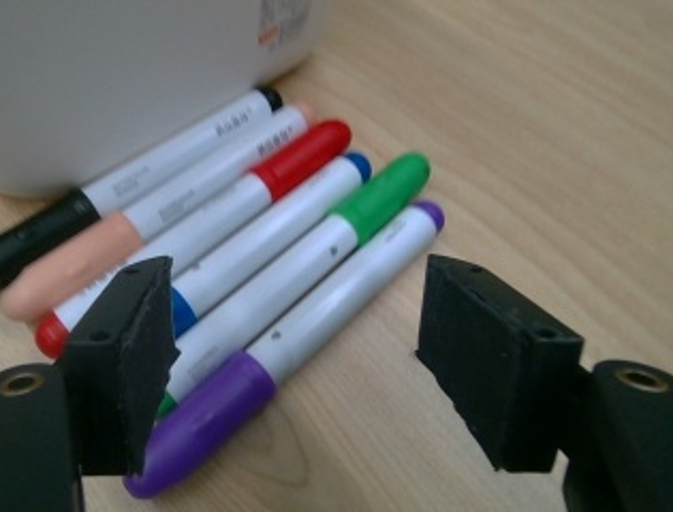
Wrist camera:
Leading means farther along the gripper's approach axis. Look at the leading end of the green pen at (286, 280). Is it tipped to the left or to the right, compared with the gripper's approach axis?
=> Right.
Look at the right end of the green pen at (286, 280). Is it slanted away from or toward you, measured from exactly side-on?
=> Away.
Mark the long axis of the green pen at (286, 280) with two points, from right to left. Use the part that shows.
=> (427, 160) and (147, 400)
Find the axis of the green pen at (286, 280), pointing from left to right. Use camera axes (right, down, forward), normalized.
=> x=0.66, y=-0.59, z=0.47
